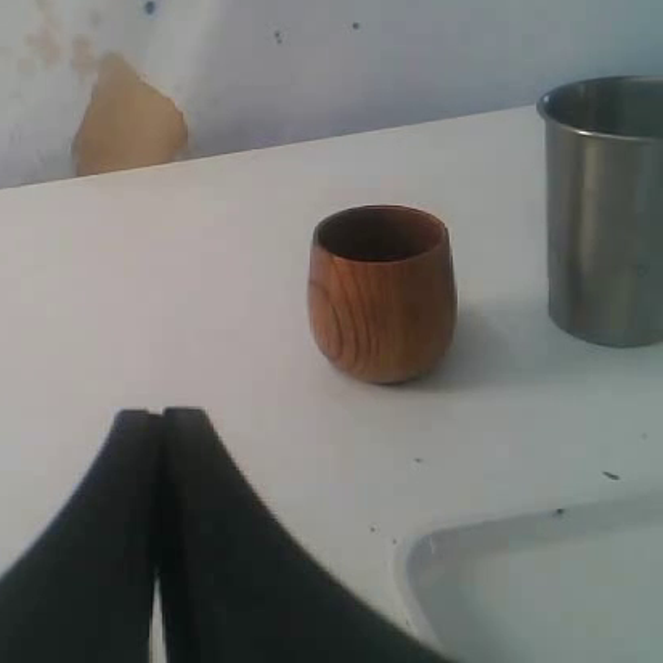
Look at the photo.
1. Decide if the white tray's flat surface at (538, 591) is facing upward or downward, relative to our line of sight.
up
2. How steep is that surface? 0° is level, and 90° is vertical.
1 deg
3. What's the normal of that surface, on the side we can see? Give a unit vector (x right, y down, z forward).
[-0.03, -0.81, -0.58]
